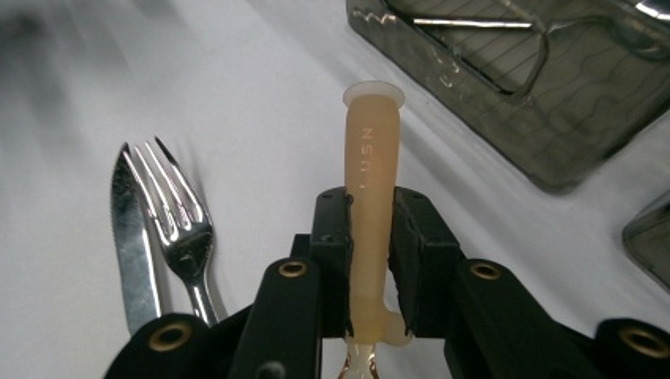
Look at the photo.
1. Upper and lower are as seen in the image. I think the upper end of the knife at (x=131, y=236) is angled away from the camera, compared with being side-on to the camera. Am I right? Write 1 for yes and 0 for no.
1
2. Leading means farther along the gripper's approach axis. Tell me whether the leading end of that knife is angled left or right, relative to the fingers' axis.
Left.
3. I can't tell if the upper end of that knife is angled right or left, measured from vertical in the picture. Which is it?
Left.
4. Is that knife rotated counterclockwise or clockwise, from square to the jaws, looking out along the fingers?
Counterclockwise.
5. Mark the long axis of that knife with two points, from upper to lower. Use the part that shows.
(x=119, y=144) and (x=145, y=330)
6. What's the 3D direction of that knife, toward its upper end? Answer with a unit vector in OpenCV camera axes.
[-0.40, -0.78, 0.48]
